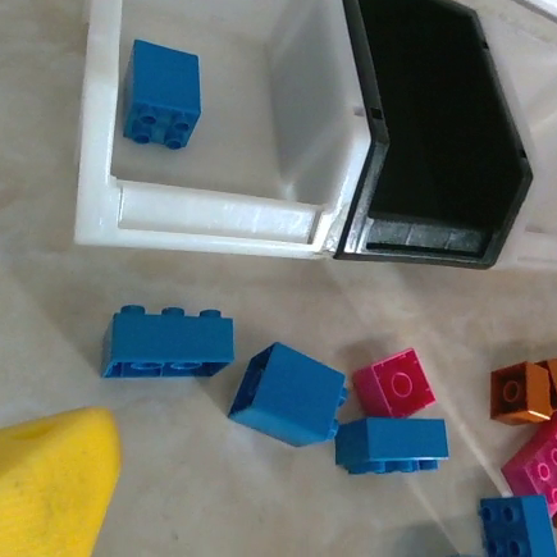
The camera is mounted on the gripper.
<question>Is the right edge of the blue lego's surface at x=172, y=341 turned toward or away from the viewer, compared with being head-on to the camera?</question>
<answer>away from the viewer</answer>
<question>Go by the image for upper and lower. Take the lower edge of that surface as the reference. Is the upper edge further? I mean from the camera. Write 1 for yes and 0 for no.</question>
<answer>1</answer>
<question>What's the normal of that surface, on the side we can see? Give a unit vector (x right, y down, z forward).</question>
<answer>(0.38, -0.34, -0.86)</answer>
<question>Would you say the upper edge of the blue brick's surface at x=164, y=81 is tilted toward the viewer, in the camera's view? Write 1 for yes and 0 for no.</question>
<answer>0</answer>
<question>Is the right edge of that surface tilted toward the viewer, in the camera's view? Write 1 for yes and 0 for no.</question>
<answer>0</answer>
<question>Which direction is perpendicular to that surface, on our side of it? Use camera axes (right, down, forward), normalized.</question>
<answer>(0.37, -0.35, -0.86)</answer>
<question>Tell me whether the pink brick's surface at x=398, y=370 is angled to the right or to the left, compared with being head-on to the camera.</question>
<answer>to the right</answer>
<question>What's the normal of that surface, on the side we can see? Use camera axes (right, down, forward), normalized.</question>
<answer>(0.32, -0.38, -0.87)</answer>
